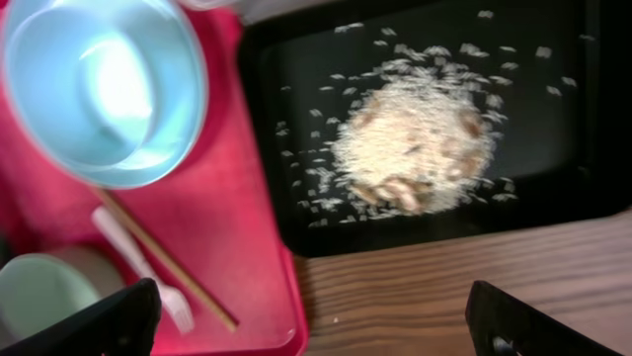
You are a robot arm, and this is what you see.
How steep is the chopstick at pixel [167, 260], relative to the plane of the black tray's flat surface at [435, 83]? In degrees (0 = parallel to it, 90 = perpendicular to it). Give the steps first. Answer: Ends: lower [235, 328]; upper [94, 186]
Axis, upper to lower (right, down, forward): x=0.65, y=0.74, z=0.14
Other normal: x=-0.12, y=0.27, z=-0.96
Result: 0°
